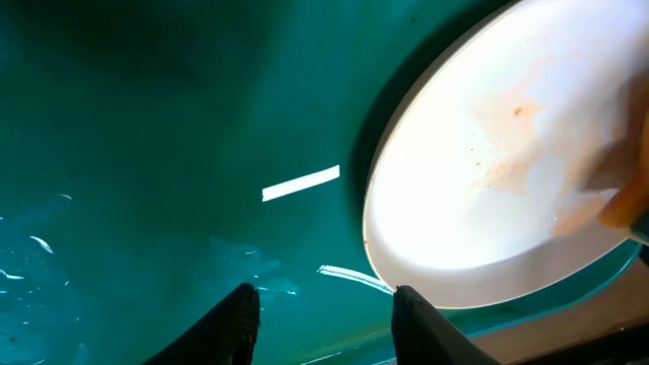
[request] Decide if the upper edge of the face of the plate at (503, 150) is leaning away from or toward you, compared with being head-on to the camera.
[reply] Toward me.
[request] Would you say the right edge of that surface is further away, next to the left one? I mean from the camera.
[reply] Yes.
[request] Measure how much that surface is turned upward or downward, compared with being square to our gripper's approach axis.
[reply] 9 degrees downward.
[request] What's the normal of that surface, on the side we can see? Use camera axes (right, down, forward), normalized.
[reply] [0.19, 0.57, -0.80]
